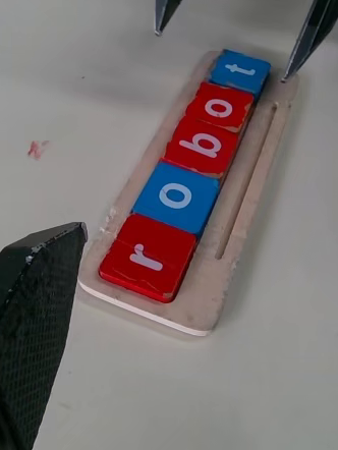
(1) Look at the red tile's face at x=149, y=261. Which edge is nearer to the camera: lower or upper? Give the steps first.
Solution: Normal (right, down, forward): (0.04, -0.48, -0.88)
Result: lower
